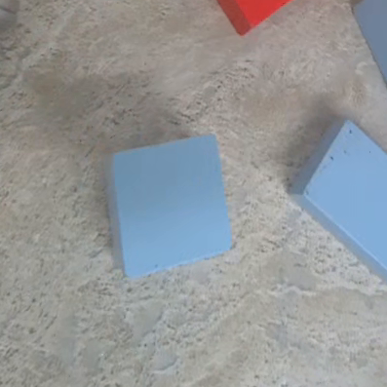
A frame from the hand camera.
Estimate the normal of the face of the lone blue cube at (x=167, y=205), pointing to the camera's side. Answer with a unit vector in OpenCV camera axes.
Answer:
[0.20, 0.02, -0.98]
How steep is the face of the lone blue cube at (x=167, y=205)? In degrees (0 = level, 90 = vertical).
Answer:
1°
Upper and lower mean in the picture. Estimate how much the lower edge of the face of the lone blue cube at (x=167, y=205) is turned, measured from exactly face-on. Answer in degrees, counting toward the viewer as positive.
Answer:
-2
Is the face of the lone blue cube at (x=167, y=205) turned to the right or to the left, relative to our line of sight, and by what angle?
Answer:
9° to the right
